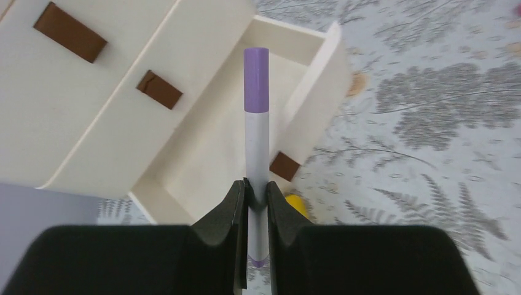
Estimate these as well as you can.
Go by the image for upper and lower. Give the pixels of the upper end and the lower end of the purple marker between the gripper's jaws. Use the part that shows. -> column 255, row 47 and column 259, row 267
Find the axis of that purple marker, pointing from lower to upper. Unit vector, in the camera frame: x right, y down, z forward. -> [-0.02, -0.99, -0.17]
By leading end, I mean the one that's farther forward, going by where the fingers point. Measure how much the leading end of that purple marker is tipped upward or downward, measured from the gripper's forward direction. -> 50 deg up
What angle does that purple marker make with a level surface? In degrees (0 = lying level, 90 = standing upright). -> 26 deg
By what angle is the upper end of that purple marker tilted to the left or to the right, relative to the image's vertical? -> 1 deg left
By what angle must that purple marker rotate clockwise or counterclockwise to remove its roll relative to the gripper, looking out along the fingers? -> Turn it 1 deg CW
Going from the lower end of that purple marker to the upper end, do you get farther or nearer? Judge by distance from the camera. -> Nearer
